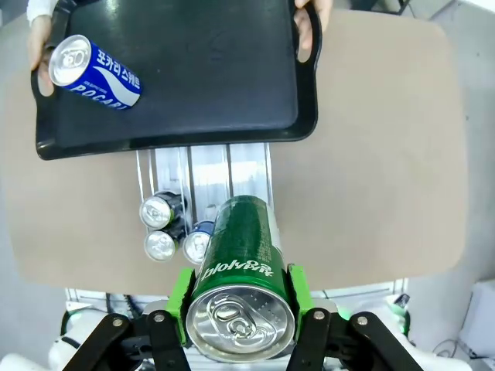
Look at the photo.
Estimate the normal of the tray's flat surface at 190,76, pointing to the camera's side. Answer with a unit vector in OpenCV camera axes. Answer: x=-0.03, y=0.07, z=-1.00
